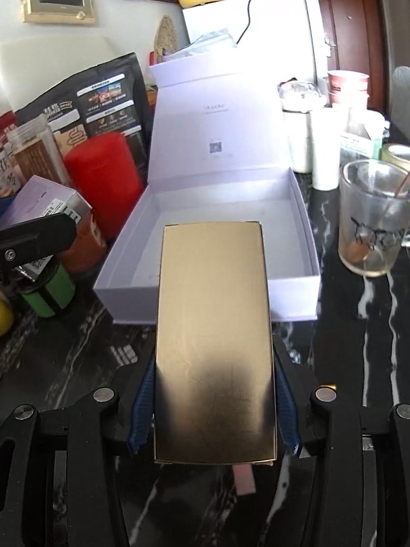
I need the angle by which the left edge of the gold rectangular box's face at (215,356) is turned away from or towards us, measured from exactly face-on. 3 degrees away from us
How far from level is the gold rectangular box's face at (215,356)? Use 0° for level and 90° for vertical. 25 degrees
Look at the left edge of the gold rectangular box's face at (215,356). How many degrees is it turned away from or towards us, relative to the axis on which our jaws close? 3 degrees away from us
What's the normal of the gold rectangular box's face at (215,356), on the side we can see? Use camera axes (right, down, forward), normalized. [-0.08, -0.36, -0.93]
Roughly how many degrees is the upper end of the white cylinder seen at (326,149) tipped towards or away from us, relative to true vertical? 1 degree away from us
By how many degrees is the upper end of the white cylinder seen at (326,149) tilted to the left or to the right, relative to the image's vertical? 2 degrees to the right
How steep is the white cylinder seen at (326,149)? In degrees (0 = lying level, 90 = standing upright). 88 degrees
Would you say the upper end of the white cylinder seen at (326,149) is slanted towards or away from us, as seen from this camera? towards us
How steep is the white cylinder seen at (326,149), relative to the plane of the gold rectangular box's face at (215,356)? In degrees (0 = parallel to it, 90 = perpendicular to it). 66 degrees
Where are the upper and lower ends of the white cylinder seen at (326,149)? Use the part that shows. (327,107) and (324,190)
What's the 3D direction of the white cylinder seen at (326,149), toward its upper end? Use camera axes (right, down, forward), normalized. [-0.17, -0.70, -0.69]
